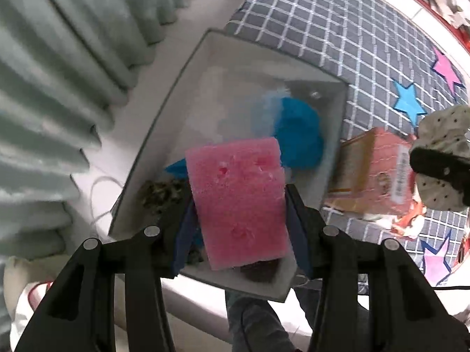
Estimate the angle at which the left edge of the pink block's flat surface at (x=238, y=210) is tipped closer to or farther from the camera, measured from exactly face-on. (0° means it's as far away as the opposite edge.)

closer by 8 degrees

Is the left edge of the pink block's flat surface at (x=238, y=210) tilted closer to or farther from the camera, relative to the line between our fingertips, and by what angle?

closer by 7 degrees

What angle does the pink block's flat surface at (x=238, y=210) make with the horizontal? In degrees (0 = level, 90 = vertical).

15 degrees

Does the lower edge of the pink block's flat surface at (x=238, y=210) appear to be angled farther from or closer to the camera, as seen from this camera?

farther

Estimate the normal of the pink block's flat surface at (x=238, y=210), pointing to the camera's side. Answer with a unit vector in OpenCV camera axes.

(0.11, 0.22, -0.97)

